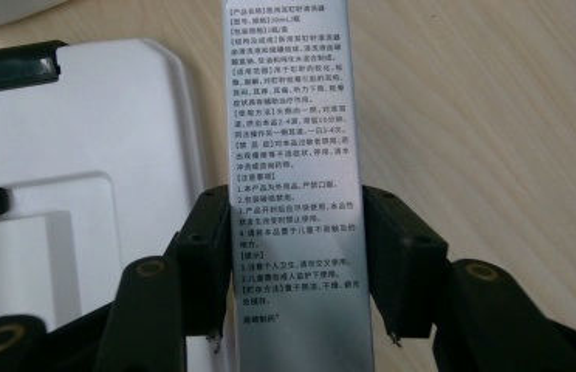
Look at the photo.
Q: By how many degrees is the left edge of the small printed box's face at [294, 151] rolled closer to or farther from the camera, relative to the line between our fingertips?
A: 0°
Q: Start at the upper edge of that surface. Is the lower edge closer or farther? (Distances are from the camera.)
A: closer
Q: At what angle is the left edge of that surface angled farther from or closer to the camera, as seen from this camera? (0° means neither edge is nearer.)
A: closer by 6°
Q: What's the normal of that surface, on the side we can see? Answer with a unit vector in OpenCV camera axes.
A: x=0.08, y=-0.09, z=-0.99
